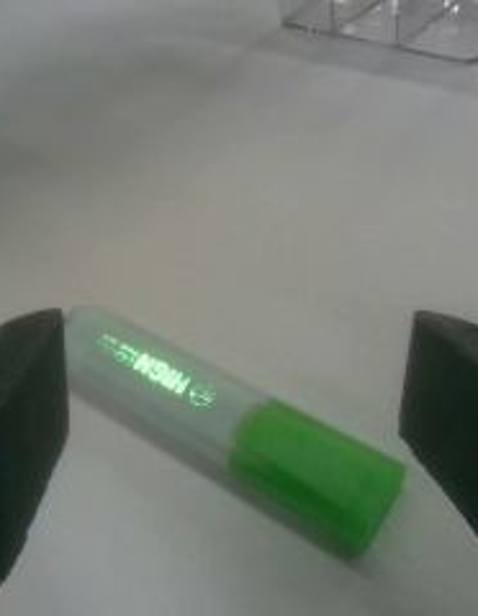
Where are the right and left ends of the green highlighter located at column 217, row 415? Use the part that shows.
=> column 387, row 513 and column 62, row 325
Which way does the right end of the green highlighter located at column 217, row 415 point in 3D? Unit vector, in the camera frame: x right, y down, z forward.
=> (0.80, 0.34, -0.50)
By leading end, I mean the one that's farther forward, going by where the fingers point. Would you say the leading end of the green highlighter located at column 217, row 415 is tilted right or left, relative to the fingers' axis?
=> Left.
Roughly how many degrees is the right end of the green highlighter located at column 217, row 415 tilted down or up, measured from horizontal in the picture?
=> 30° down.
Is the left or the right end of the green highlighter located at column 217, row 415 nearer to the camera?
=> Right.
